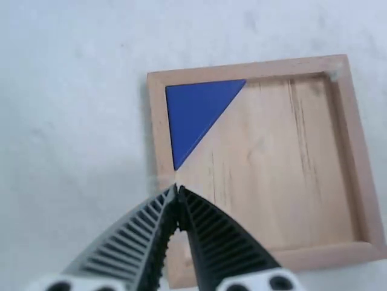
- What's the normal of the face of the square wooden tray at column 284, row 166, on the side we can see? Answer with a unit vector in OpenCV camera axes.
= (0.02, -0.06, -1.00)
